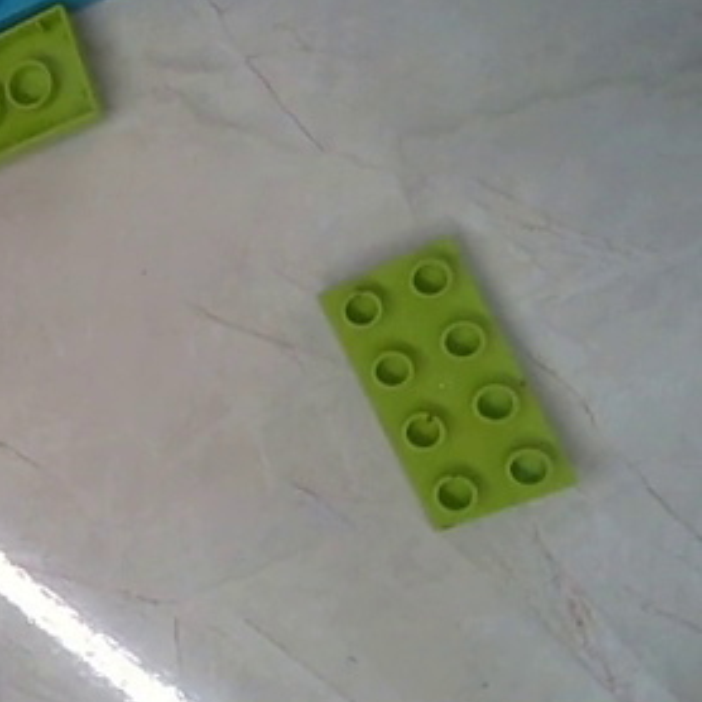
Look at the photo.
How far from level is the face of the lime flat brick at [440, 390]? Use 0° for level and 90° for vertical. 2 degrees.
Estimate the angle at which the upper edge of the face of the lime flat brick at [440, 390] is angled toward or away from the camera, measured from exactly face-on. 2 degrees toward the camera.
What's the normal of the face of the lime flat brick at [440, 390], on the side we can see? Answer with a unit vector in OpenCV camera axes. [0.01, 0.01, -1.00]
